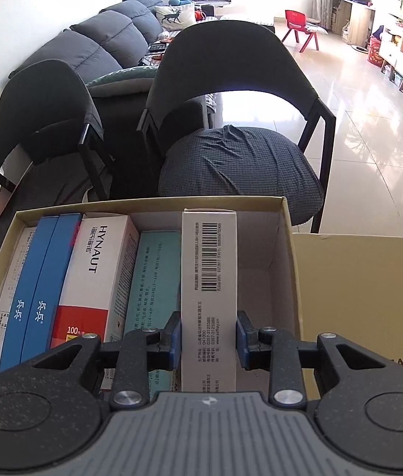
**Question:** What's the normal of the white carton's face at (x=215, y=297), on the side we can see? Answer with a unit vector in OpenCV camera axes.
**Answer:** (-0.02, -0.24, -0.97)

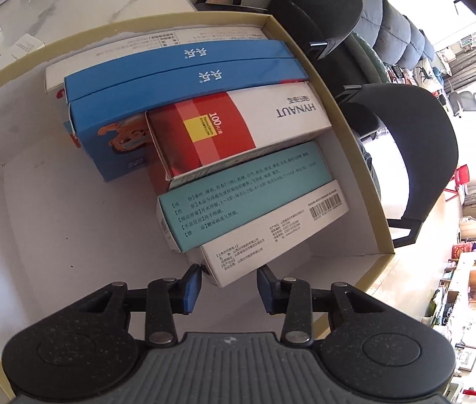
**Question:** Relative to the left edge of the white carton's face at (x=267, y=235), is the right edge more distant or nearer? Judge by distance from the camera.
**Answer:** more distant

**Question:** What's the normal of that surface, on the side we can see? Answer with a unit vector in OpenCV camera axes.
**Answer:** (0.36, -0.19, -0.91)

